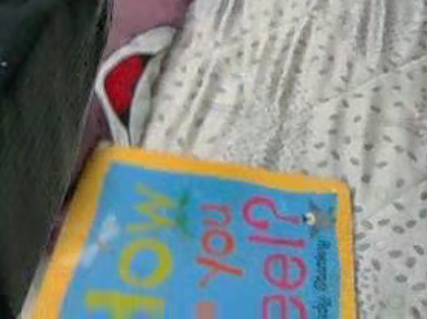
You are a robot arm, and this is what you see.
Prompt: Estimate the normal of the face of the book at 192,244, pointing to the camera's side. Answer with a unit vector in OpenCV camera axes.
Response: (0.08, -0.57, -0.82)

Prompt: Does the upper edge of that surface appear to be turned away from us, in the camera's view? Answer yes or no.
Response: Yes.

